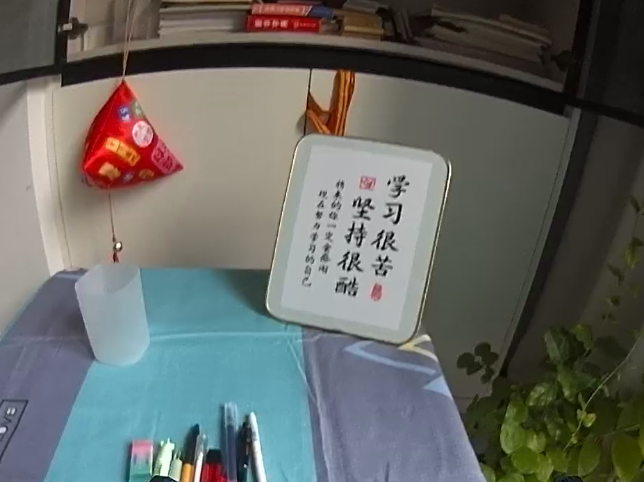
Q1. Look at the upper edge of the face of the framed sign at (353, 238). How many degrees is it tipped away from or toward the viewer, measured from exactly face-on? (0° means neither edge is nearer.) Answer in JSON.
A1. {"direction": "away", "degrees": 5}

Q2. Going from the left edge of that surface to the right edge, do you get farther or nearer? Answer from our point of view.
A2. nearer

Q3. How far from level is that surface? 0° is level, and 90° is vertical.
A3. 64°

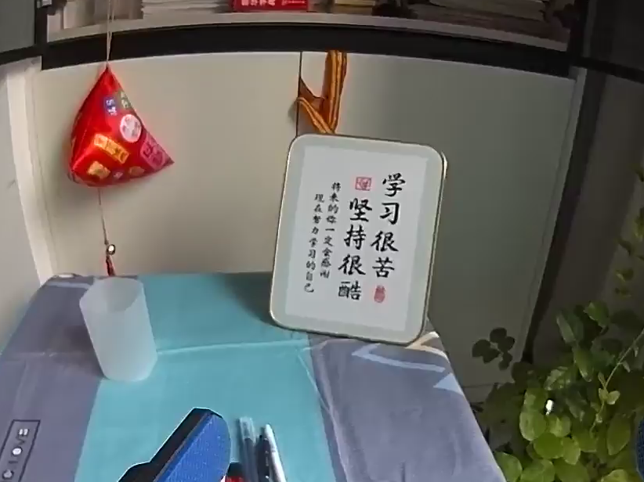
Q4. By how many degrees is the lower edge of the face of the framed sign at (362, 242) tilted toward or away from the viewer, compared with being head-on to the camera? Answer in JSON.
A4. {"direction": "toward", "degrees": 1}

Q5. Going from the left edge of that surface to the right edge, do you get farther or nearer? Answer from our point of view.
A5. nearer

